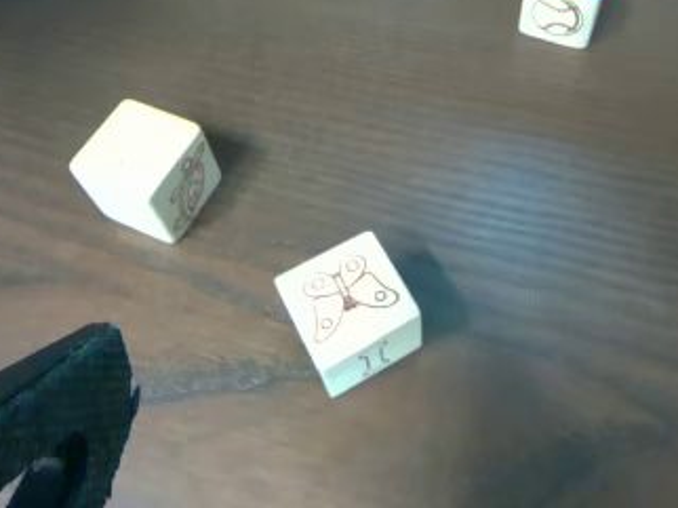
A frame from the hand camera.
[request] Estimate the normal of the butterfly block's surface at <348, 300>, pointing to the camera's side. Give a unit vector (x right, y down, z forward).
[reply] (-0.08, -0.35, -0.93)
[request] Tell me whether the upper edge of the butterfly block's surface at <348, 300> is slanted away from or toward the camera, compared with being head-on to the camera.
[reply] Away.
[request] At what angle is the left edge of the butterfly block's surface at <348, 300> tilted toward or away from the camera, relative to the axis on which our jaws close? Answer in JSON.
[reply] {"direction": "toward", "degrees": 4}
